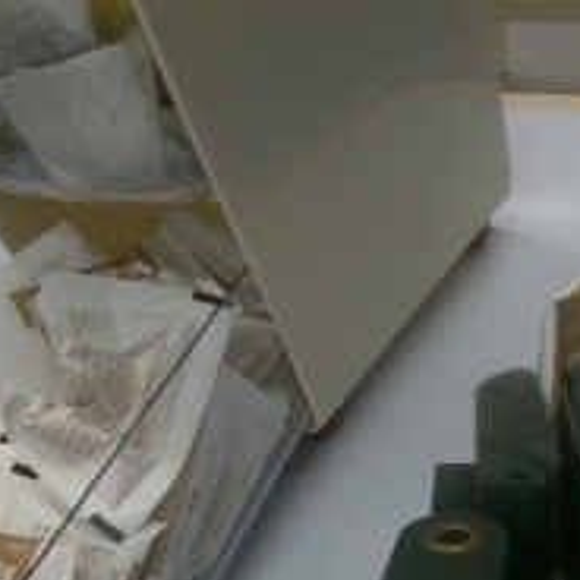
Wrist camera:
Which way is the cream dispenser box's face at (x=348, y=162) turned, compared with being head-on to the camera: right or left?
Right
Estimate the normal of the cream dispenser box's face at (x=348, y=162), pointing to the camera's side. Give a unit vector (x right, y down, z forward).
x=0.75, y=0.15, z=-0.64
